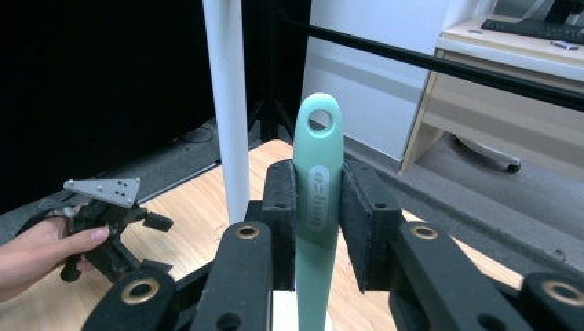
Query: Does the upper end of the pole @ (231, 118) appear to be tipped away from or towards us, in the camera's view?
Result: Towards
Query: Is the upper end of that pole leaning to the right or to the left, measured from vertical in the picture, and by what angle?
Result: 5 deg left
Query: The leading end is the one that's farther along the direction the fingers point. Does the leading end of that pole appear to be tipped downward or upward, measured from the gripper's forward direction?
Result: Down
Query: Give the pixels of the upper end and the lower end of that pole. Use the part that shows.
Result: (221, 0) and (240, 222)
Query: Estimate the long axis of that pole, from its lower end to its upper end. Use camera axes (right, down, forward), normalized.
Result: (0.06, -0.75, -0.66)
